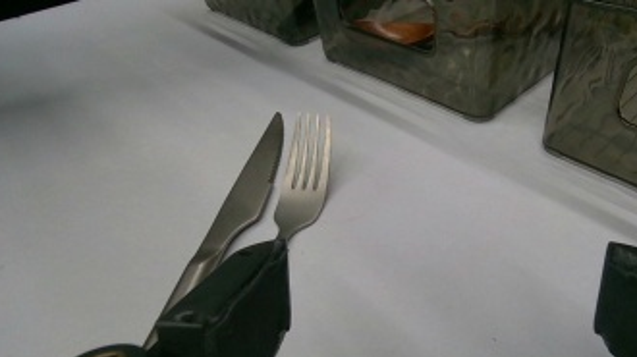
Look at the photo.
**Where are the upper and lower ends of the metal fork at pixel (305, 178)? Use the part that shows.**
(317, 114) and (292, 241)

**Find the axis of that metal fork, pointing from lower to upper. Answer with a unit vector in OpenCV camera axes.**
x=0.11, y=-0.64, z=0.76

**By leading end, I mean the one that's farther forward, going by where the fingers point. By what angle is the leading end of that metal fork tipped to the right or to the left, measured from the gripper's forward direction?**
2 degrees left

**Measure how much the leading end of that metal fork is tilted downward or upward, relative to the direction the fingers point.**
29 degrees up

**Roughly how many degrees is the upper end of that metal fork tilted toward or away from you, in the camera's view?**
51 degrees away

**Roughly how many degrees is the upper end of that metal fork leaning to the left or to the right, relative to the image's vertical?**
11 degrees right

